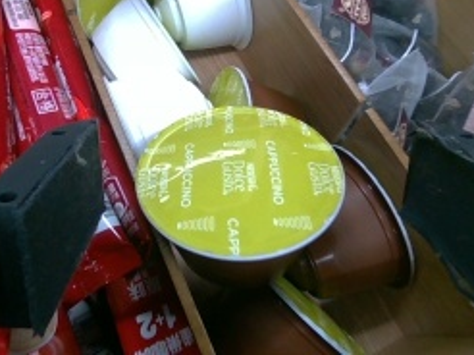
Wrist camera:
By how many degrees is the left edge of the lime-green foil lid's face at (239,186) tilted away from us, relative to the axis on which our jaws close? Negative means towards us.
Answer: 2
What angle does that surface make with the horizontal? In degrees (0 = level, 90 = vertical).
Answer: 21°
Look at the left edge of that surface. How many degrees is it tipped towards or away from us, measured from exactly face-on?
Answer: 0°
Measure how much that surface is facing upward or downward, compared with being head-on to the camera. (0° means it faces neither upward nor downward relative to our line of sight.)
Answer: up by 40°
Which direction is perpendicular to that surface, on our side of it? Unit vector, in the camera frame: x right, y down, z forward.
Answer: (-0.01, -0.66, -0.75)
